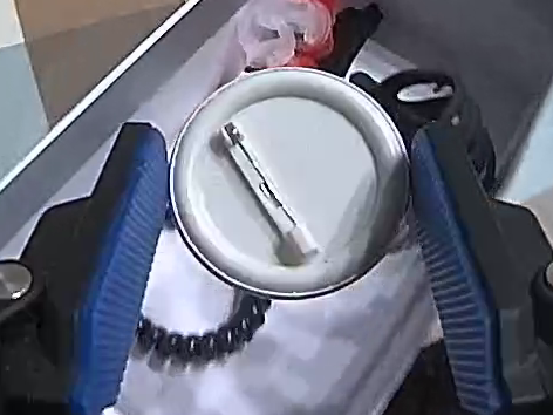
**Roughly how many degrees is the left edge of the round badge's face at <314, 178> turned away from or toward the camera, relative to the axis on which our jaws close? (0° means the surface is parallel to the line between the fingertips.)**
away by 3 degrees

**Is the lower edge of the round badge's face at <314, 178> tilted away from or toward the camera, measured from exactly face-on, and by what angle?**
toward by 15 degrees

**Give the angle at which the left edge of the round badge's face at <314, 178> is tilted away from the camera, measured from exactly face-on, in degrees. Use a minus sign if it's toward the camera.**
0

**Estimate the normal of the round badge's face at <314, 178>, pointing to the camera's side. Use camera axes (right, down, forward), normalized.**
(-0.06, -0.23, -0.97)

